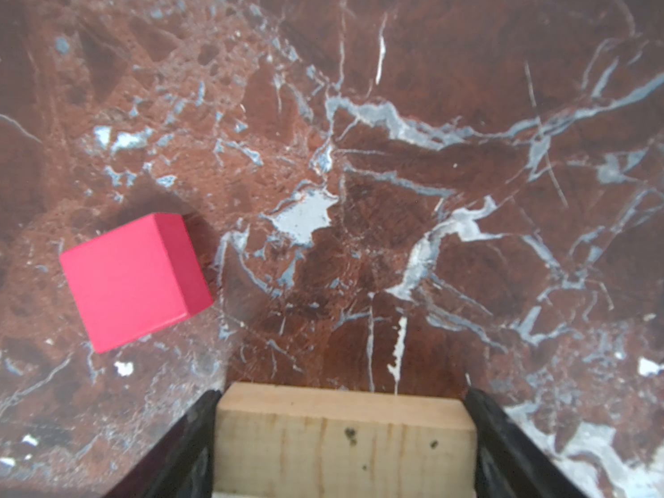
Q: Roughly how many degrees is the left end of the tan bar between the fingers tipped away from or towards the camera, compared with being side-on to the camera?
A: 0 degrees
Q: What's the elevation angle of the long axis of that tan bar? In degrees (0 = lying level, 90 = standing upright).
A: 0 degrees
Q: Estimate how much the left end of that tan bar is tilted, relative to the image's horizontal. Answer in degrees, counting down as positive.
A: -2
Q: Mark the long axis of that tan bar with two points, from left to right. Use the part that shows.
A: [211, 438] and [479, 447]
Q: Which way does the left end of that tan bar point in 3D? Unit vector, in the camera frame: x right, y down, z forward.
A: (-1.00, -0.02, 0.05)
